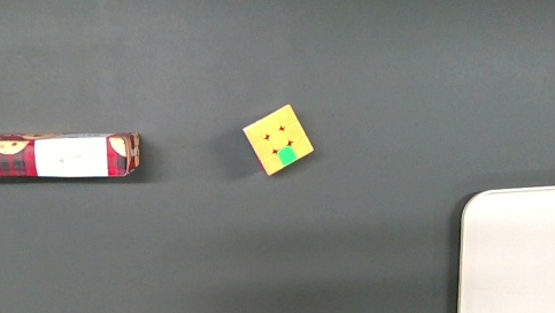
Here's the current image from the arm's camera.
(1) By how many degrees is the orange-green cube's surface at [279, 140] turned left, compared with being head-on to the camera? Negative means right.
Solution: -11
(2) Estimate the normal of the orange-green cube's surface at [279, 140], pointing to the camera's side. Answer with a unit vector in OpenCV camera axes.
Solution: (0.18, 0.04, -0.98)
